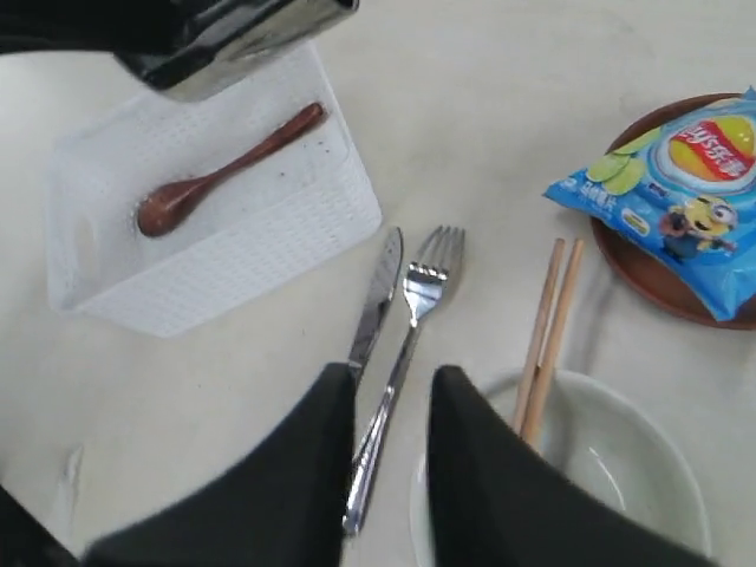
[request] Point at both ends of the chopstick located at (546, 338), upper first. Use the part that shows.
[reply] (570, 237) and (522, 442)
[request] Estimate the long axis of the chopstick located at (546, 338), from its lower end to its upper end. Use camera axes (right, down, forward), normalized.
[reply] (0.32, -0.89, 0.31)
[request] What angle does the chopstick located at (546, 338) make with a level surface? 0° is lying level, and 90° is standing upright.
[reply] 2 degrees
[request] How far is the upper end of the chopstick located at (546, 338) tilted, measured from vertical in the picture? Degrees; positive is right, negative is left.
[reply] 13
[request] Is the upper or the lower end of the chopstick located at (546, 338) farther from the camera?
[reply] upper
